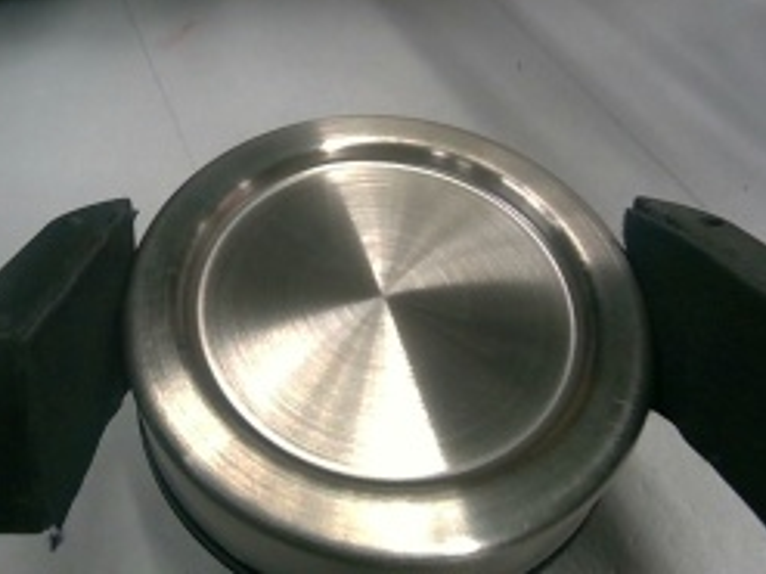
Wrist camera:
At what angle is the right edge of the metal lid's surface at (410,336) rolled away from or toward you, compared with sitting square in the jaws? toward me by 3 deg
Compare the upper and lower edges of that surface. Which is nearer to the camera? the lower edge
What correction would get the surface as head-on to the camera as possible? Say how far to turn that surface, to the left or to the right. turn it to the left by 5 deg
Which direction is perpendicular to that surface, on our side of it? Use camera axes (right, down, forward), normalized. [0.04, -0.48, -0.88]
